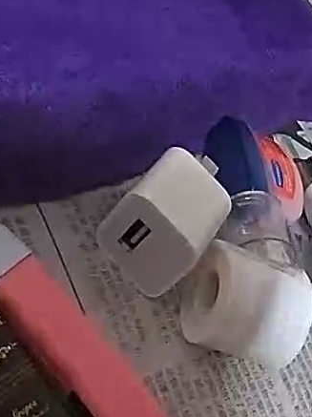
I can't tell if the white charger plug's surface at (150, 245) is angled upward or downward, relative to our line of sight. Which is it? downward
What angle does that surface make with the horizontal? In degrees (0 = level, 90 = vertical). 86°
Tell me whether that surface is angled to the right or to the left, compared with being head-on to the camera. to the left
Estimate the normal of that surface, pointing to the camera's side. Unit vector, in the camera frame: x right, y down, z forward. [-0.47, 0.43, -0.77]
